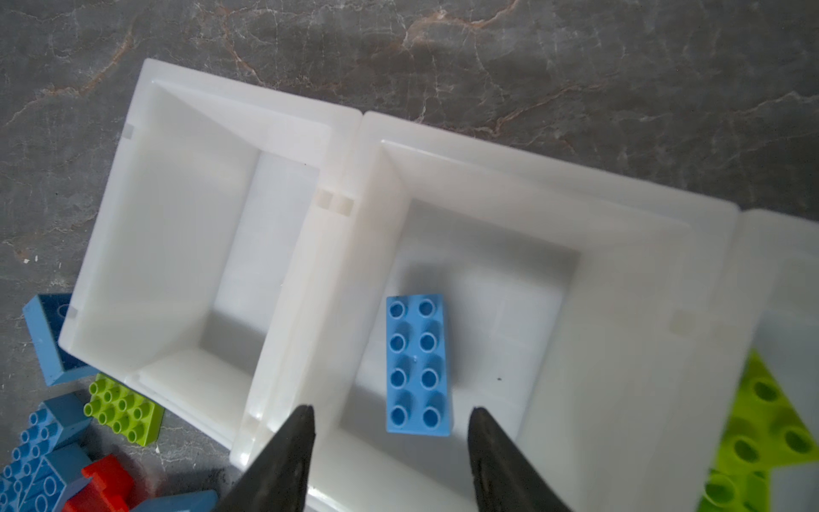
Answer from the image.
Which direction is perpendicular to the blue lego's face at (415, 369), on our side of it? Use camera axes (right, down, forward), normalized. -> [-0.11, -0.12, -0.99]
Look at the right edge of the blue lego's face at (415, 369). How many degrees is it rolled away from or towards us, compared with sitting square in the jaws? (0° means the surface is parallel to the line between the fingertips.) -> Towards by 10 deg.
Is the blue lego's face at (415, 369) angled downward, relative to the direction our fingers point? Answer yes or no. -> No.
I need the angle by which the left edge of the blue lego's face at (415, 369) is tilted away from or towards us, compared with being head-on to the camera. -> Away by 6 deg.
